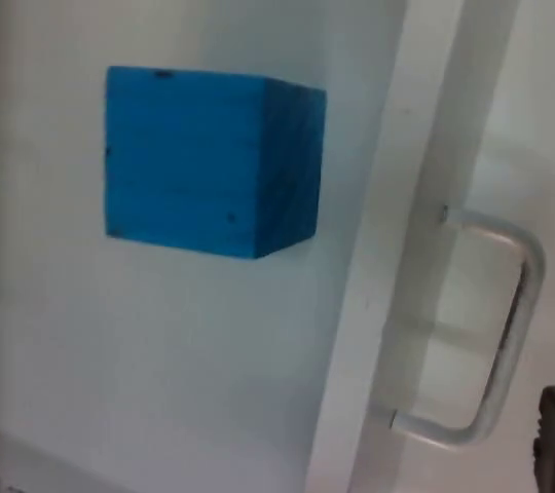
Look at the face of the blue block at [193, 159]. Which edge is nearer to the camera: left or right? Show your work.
Normal (right, down, forward): x=-0.39, y=0.16, z=-0.91
Result: Right.
